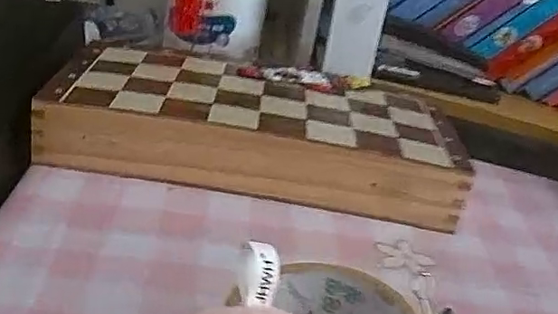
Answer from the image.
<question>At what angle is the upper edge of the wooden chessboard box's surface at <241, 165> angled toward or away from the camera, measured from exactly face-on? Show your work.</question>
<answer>Normal (right, down, forward): (-0.01, 0.31, -0.95)
Result: Toward by 19°.</answer>
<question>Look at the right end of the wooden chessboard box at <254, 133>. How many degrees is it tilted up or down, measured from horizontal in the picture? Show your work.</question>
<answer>Ends: right <471, 182>; left <34, 98>
Result: Down by 11°.</answer>
